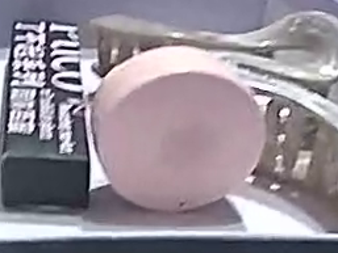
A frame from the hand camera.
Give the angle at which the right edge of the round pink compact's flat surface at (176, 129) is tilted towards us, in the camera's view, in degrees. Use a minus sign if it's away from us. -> -17
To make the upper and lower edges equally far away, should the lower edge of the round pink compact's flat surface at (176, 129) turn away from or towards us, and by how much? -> Turn it 25 degrees towards us.
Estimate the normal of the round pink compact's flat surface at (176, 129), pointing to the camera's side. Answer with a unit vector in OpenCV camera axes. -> x=0.27, y=0.40, z=-0.88
